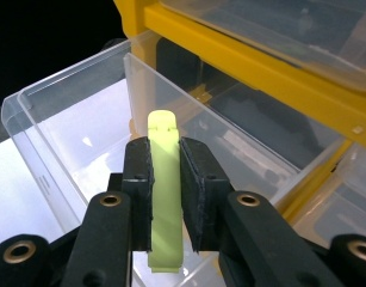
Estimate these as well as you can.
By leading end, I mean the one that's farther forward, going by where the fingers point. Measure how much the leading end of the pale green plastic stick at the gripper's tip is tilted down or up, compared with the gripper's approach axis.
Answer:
51° up
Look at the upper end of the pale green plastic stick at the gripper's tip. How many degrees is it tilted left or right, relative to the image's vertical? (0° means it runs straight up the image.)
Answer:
3° left
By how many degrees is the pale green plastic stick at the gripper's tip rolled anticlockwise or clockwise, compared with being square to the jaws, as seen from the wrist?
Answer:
1° anticlockwise
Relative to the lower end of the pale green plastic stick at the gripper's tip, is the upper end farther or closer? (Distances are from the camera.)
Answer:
farther
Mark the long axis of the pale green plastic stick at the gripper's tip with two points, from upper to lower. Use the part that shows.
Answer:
(x=163, y=110) and (x=171, y=272)
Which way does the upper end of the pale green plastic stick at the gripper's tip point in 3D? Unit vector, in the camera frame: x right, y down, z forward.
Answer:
[-0.07, -0.93, 0.35]
